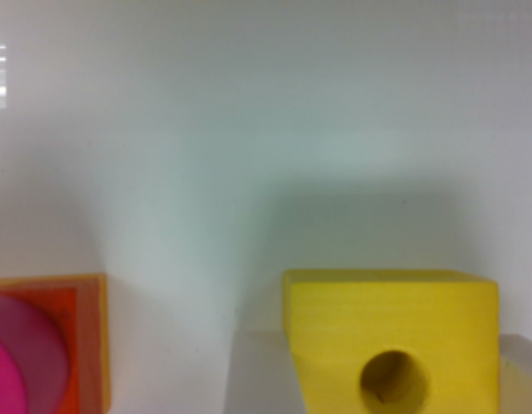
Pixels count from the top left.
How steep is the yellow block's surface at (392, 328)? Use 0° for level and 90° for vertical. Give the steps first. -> Normal (right, down, forward): x=0.03, y=0.01, z=-1.00
Up: x=0.03, y=0.00, z=-1.00
Result: 1 deg
